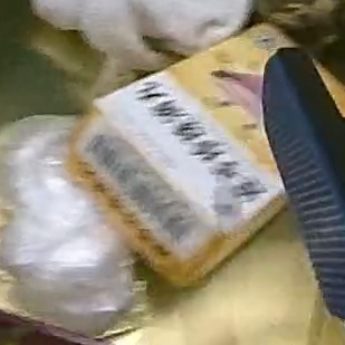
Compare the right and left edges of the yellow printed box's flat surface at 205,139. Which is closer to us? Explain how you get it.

Normal (right, down, forward): [0.38, -0.57, -0.73]
Result: Left

